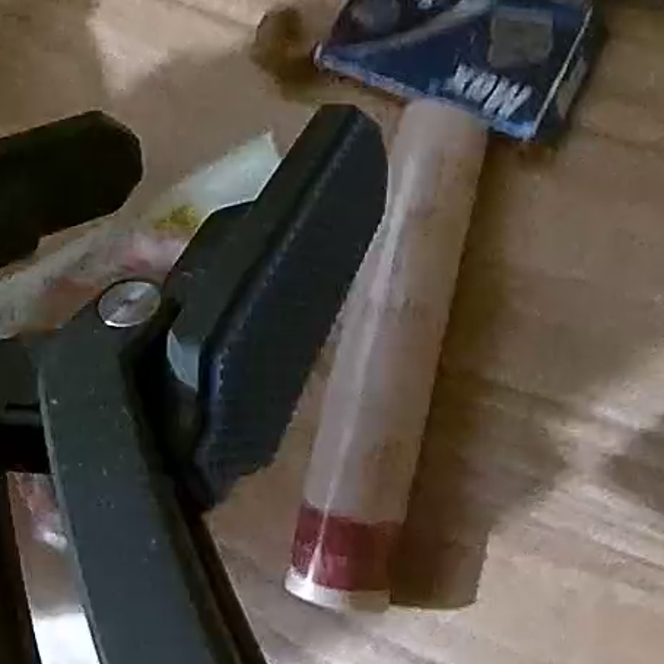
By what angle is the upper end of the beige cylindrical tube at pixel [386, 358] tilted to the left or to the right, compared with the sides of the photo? right by 14 degrees
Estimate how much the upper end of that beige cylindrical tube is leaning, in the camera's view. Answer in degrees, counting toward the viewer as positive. -10
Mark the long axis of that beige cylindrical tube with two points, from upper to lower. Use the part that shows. [454, 106] and [329, 607]
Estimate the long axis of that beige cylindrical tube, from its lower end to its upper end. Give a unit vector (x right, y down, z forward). (0.29, -0.94, 0.16)
